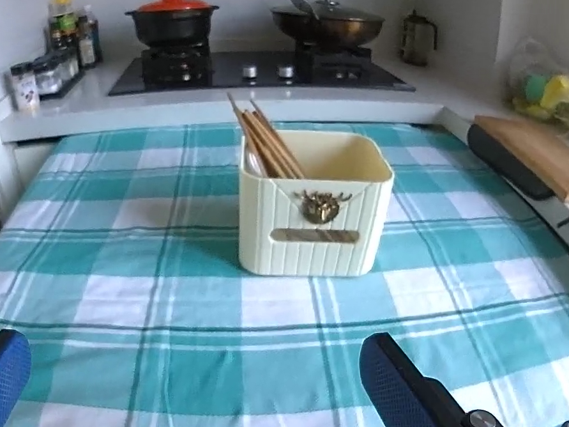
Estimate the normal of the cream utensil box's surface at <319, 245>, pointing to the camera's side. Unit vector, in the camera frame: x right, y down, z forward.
(0.05, 0.57, -0.82)
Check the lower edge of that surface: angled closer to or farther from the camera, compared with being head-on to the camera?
farther from the camera
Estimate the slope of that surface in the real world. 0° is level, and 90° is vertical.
89 deg
